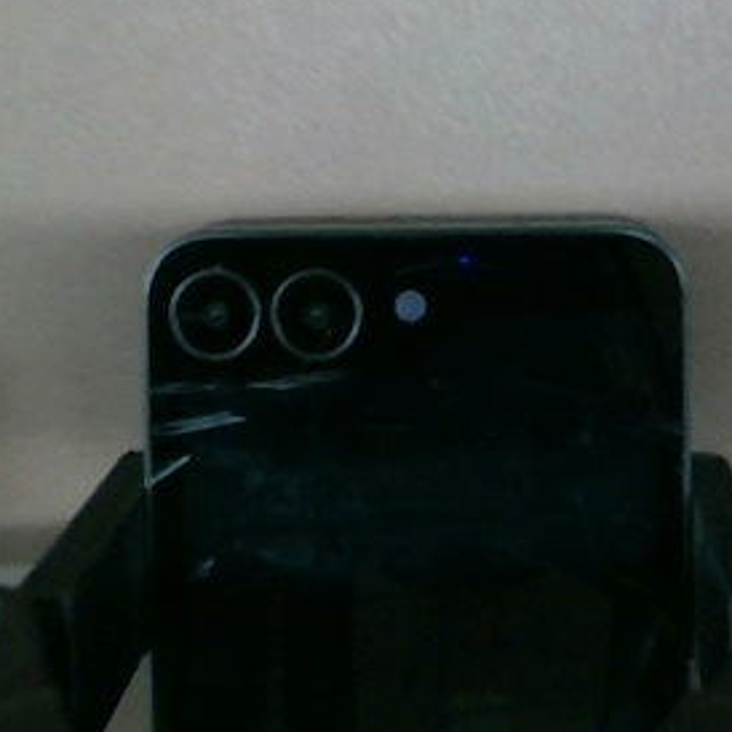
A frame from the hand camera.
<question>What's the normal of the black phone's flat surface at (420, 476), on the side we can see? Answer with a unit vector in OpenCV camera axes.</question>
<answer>[-0.11, 0.22, -0.97]</answer>
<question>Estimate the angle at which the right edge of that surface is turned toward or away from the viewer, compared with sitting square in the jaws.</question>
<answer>Away by 1 degree.</answer>
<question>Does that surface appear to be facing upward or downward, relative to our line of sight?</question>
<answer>Down.</answer>
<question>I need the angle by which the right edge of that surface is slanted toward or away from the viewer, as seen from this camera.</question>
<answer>Toward by 3 degrees.</answer>
